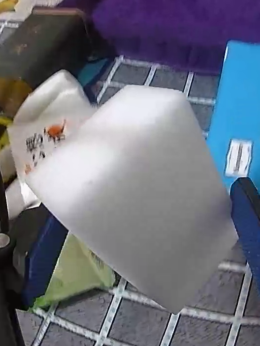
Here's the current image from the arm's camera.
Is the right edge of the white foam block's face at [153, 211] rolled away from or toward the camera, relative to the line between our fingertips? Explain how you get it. Normal (right, down, forward): [0.48, 0.29, -0.83]
Line between the fingertips: [1.00, 0.01, -0.07]
Result: Away from the camera.
